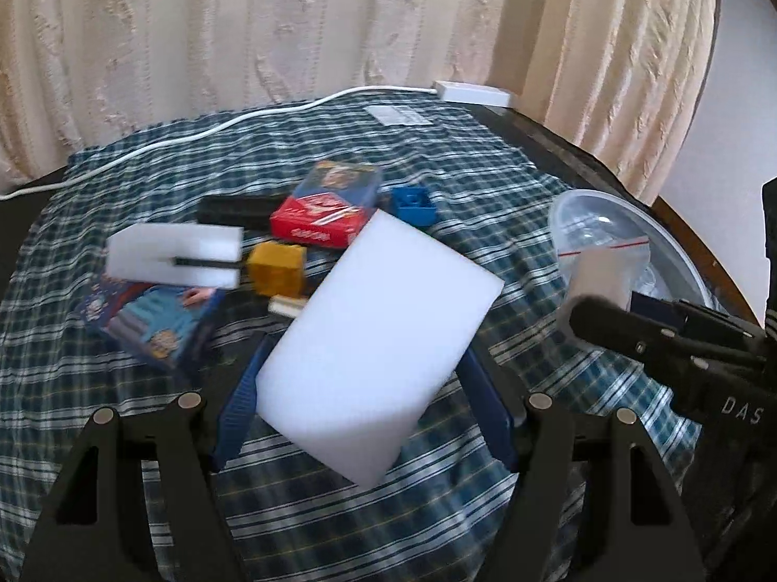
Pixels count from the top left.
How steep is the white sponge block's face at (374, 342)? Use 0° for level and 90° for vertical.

21 deg

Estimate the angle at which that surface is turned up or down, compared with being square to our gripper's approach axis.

39 deg up

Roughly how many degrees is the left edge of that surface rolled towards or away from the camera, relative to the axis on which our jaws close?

1 deg away from the camera

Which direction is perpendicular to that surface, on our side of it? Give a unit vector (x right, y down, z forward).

x=0.07, y=-0.28, z=-0.96

